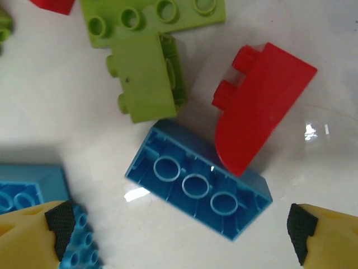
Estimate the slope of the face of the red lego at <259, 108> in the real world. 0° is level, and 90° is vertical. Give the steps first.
Normal (right, down, forward): (-0.18, 0.29, -0.94)
Up: (-0.17, 0.34, -0.93)
Result: 3°
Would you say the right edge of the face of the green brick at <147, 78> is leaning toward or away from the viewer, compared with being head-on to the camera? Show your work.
Normal (right, down, forward): (-0.17, 0.32, -0.93)
Result: Toward
